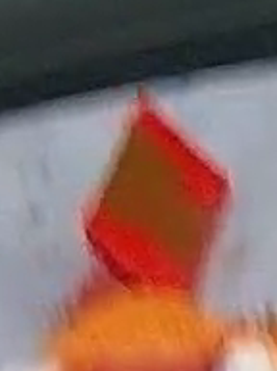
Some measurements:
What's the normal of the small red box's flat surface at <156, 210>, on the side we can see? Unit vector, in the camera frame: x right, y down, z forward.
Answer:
x=0.64, y=-0.47, z=-0.60
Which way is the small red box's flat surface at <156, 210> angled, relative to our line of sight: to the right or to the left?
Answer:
Right
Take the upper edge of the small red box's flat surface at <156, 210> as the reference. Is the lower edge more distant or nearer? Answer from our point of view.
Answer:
Nearer
